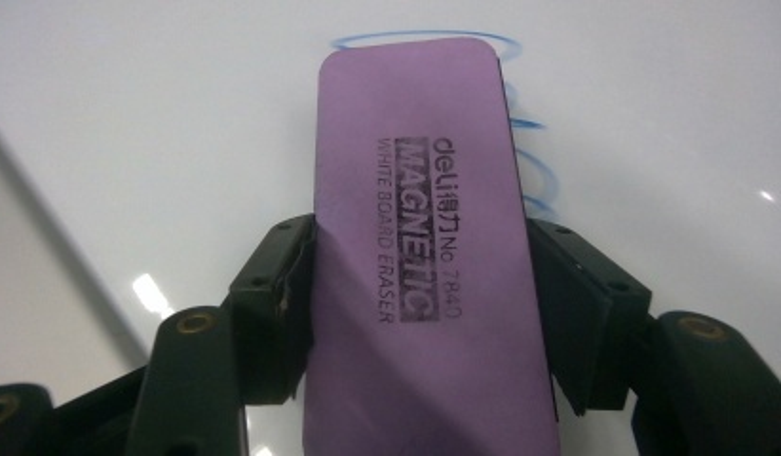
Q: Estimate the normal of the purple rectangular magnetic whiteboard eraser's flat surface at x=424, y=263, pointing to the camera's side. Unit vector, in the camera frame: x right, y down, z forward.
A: [-0.07, -0.34, -0.94]
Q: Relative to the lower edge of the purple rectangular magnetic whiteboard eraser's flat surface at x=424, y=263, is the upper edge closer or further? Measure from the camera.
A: further
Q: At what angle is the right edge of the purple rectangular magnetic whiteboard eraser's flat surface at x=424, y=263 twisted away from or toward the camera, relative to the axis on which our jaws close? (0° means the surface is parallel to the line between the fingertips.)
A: toward the camera by 6 degrees
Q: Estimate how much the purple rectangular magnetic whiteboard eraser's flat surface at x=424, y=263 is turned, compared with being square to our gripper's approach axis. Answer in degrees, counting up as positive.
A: 38
